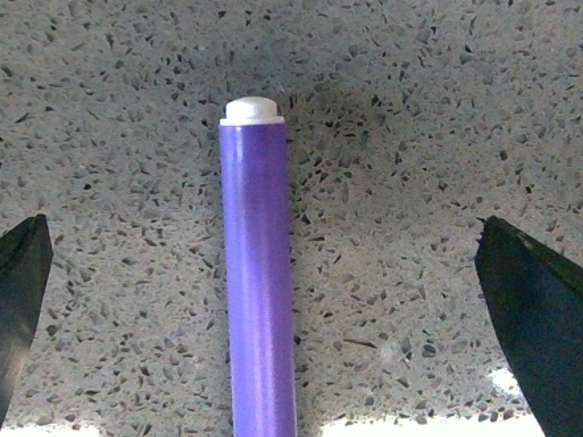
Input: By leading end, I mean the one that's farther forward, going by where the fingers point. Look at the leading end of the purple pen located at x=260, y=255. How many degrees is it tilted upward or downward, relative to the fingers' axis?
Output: 61 deg up.
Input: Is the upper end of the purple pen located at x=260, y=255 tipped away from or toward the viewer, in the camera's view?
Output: Toward.
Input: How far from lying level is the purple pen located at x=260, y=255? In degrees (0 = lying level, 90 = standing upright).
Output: 0 deg.
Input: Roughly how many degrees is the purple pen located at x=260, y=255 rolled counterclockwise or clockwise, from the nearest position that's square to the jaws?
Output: 4 deg CCW.
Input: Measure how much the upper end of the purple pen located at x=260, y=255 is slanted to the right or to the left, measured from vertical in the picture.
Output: 2 deg left.
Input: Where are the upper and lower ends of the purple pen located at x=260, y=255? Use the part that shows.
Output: x=254, y=97 and x=265, y=436
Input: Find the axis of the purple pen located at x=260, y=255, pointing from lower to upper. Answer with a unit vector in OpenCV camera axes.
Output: [-0.02, -0.98, -0.20]
